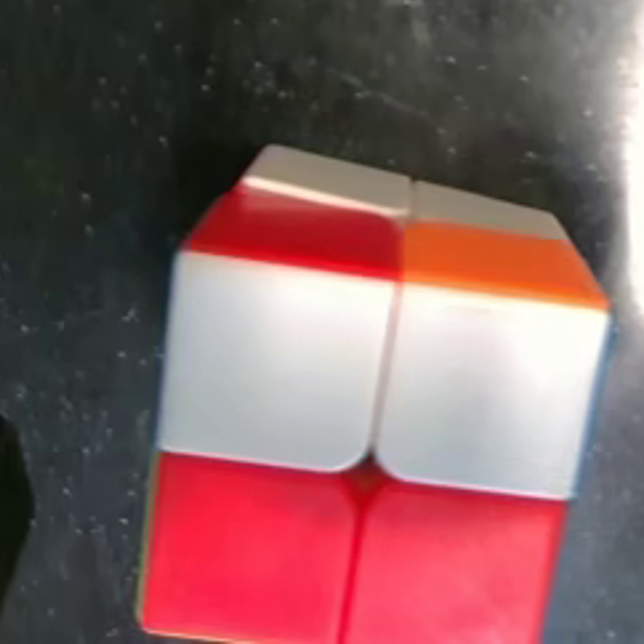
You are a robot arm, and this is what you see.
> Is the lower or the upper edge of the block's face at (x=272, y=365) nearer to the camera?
the upper edge
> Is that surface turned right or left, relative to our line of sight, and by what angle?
left by 7 degrees
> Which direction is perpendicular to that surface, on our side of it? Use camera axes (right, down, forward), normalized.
(-0.06, 0.33, -0.94)
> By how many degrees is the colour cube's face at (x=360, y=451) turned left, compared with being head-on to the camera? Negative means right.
1
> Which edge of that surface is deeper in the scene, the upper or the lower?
the lower edge
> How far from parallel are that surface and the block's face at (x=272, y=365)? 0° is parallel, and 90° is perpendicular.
0 degrees
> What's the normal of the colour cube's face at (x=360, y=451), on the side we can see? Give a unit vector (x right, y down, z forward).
(-0.06, 0.33, -0.94)
